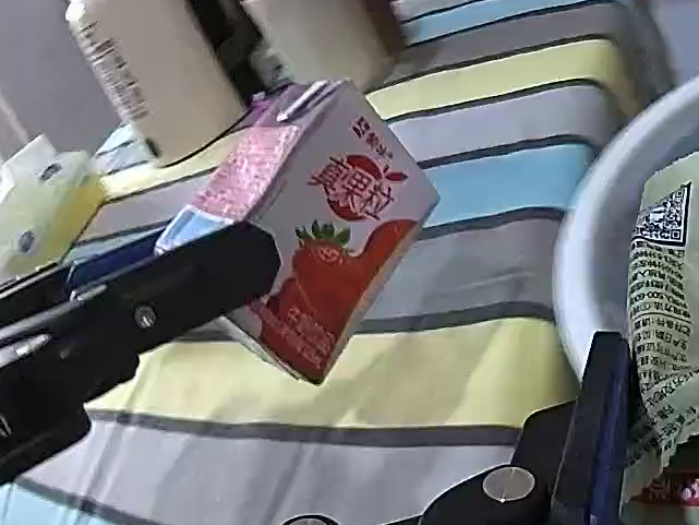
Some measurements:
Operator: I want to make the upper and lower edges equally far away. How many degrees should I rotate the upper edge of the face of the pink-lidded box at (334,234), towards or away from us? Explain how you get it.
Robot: Normal (right, down, forward): x=0.48, y=0.05, z=-0.88
Result: Turn it away from us by 1 deg
